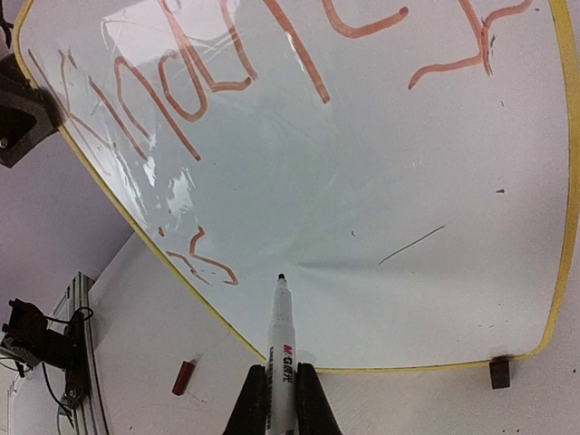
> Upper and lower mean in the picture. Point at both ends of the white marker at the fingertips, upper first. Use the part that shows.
(283, 274) and (280, 434)
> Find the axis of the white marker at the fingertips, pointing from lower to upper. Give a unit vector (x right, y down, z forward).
[-0.01, -0.40, 0.92]
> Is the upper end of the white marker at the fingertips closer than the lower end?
no
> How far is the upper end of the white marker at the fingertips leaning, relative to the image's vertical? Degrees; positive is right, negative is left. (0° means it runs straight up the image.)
1
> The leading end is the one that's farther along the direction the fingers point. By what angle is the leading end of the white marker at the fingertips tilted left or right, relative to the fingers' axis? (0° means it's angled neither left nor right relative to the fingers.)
1° right
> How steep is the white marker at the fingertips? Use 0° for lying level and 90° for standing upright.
23°
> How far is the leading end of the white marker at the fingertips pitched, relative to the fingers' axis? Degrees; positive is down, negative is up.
3
